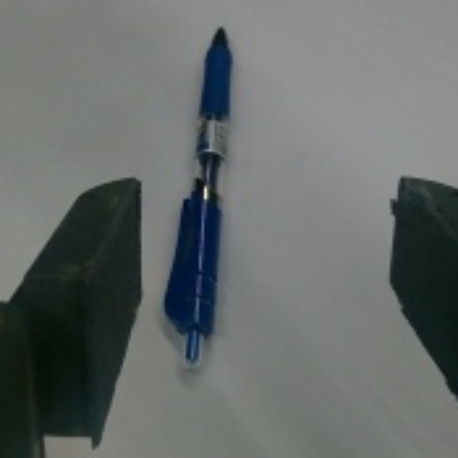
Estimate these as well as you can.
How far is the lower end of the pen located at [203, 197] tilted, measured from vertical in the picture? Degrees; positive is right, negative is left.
-7
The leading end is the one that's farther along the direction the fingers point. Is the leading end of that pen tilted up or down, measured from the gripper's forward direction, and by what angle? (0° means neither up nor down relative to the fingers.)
38° up
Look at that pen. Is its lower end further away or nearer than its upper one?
Nearer
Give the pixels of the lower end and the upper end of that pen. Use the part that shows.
[181, 367] and [224, 30]
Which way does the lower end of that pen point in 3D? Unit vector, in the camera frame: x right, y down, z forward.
x=-0.08, y=0.86, z=-0.50
